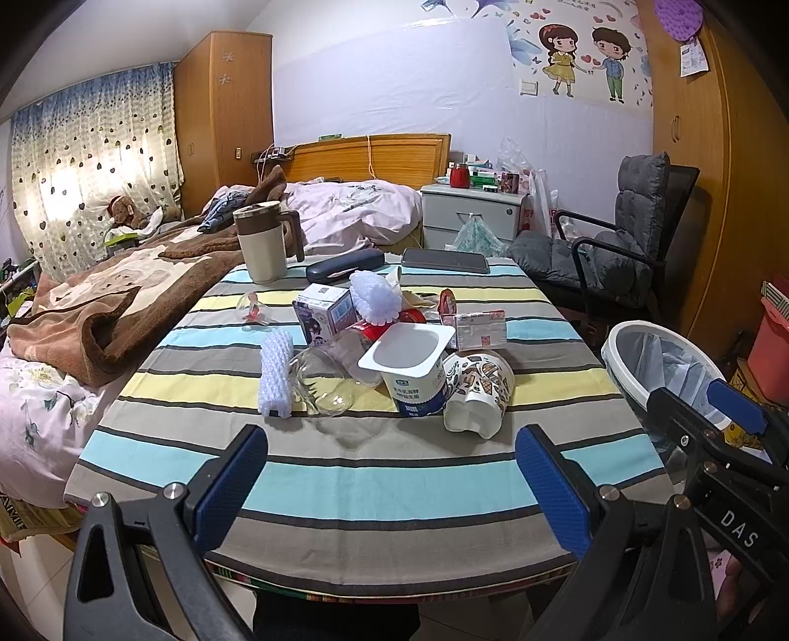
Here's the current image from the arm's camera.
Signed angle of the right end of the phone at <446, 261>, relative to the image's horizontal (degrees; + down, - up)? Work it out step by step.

Ends: right <490, 266>; left <401, 257>
Result: 6

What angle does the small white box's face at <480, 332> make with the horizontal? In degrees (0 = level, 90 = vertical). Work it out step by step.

Normal (right, down, forward): [0.09, -0.03, -1.00]
Up: [-0.01, -0.86, -0.51]
Result: 58 deg

